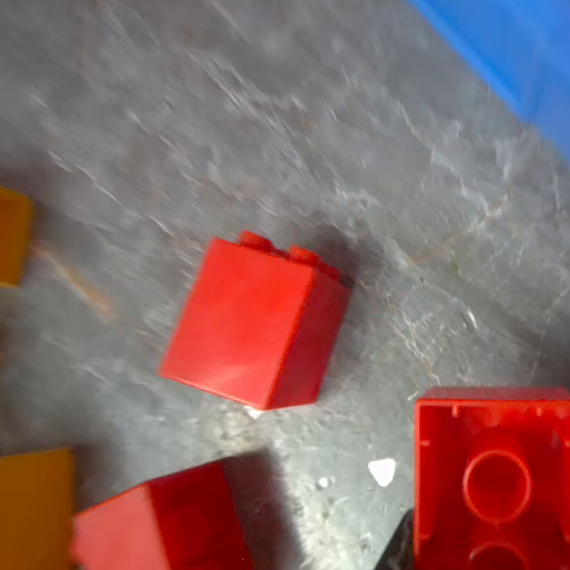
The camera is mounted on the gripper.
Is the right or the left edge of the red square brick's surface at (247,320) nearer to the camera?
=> Right.
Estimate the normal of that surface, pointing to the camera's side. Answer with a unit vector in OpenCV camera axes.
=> (-0.45, -0.21, -0.87)
